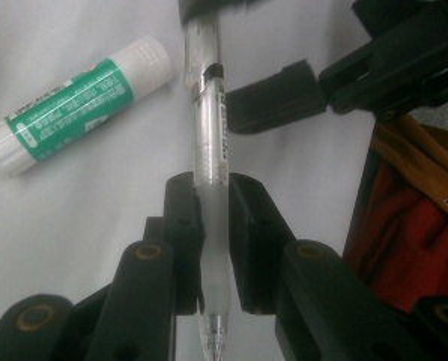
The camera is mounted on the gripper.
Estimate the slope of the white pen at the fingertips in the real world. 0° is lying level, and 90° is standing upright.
2 degrees
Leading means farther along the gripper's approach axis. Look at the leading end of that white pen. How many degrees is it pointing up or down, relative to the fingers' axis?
up by 65 degrees
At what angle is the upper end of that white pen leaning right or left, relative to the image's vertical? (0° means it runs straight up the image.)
left by 2 degrees
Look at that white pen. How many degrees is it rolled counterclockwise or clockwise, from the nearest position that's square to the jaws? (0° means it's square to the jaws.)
counterclockwise by 2 degrees
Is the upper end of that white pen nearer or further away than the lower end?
further away
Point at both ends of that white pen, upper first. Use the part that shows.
(205,14) and (218,360)
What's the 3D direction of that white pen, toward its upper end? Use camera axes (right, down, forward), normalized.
(-0.04, -0.99, 0.13)
